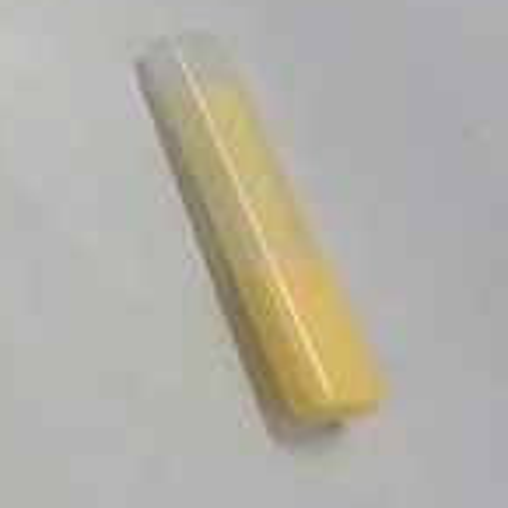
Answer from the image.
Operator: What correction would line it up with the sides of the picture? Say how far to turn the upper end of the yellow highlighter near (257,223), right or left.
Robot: turn it right by 23°
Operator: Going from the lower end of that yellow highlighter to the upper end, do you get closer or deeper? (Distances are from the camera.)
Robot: deeper
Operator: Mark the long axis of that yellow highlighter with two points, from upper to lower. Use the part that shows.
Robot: (175,37) and (342,420)
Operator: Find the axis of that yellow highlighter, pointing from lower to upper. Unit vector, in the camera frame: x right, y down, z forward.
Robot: [-0.33, -0.90, 0.29]
